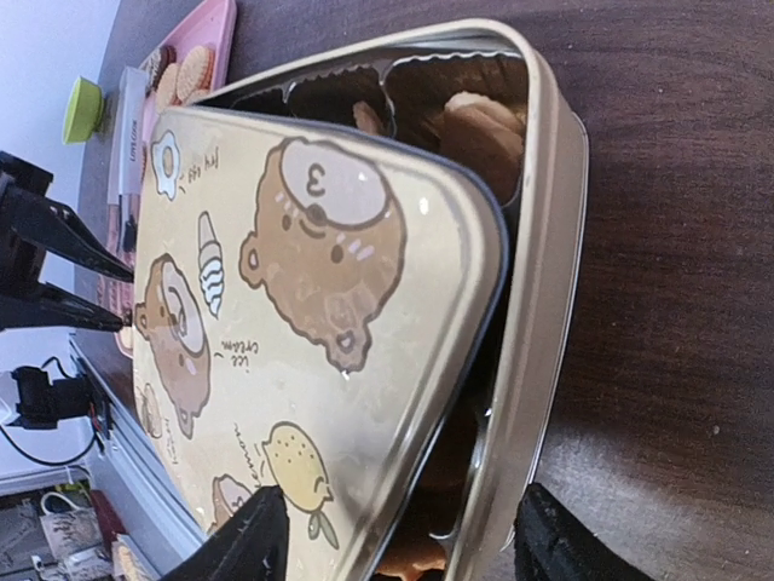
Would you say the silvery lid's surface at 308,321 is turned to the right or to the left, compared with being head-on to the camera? left
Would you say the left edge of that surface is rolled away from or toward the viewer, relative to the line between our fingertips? away
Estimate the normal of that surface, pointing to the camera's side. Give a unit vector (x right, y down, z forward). (-0.62, 0.04, -0.78)
